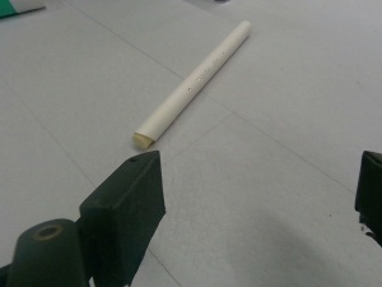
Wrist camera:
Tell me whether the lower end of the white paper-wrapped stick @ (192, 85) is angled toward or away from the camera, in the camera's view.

toward

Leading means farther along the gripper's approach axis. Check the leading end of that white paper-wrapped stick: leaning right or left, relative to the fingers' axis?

right

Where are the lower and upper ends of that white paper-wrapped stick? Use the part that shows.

(136, 144) and (249, 23)

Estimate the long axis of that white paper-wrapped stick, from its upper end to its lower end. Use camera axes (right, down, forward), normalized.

x=-0.54, y=0.69, z=-0.48

